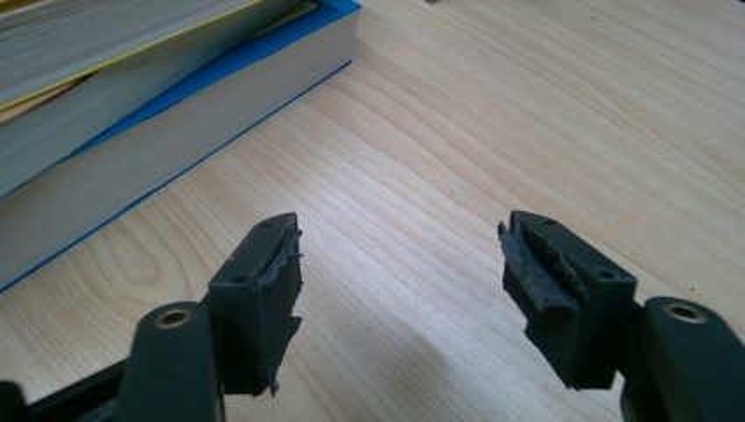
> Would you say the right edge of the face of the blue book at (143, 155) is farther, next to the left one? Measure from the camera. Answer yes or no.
Yes
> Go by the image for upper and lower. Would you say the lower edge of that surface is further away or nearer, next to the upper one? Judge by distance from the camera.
Further away
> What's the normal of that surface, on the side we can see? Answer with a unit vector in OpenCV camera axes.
[0.78, 0.57, -0.24]
